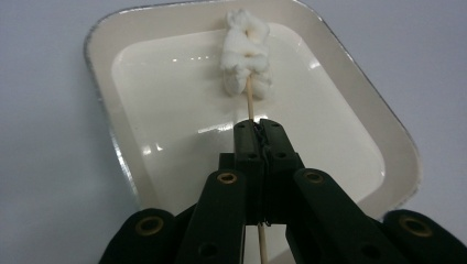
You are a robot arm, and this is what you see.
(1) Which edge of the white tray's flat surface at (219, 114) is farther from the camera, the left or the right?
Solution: The right edge
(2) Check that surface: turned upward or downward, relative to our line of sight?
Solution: Upward
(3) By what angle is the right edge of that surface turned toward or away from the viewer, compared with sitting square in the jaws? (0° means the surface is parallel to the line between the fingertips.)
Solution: 14° away from the viewer
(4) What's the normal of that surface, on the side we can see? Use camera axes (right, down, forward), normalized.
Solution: x=0.25, y=-0.42, z=-0.87
